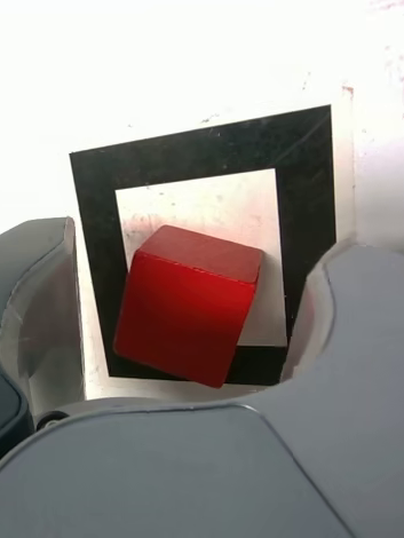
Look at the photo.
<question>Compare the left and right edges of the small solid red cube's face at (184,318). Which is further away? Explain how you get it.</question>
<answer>Normal (right, down, forward): x=-0.17, y=0.30, z=-0.94
Result: the left edge</answer>
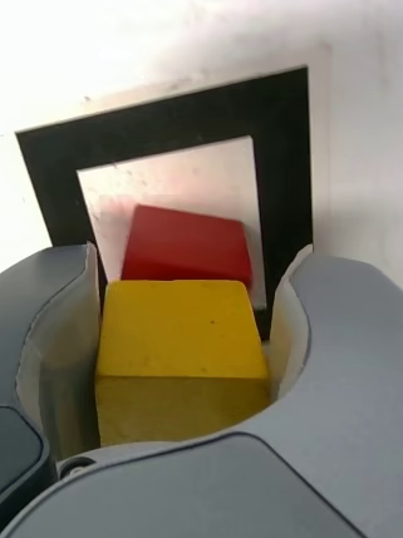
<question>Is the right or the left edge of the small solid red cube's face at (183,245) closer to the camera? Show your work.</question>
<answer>Normal (right, down, forward): x=0.19, y=-0.84, z=-0.52
Result: the left edge</answer>
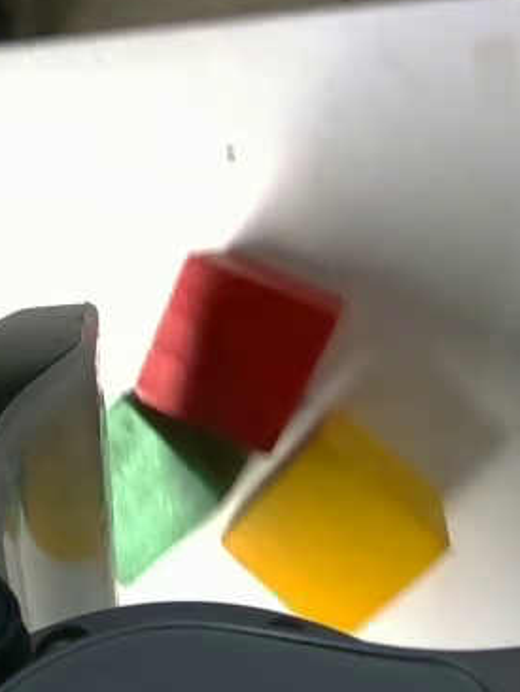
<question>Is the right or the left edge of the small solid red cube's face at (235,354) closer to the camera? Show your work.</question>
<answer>Normal (right, down, forward): x=-0.15, y=0.13, z=-0.98
Result: the right edge</answer>
